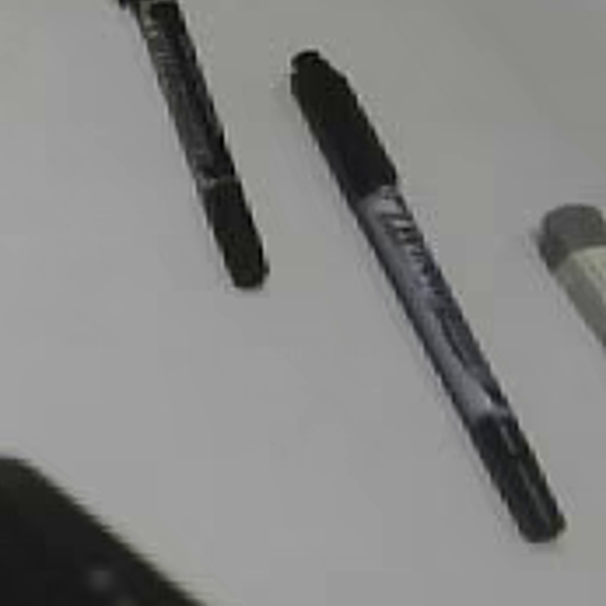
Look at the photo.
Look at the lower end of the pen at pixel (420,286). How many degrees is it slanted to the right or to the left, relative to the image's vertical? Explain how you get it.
Ends: lower (547,537); upper (302,54)
Result: 27 deg right
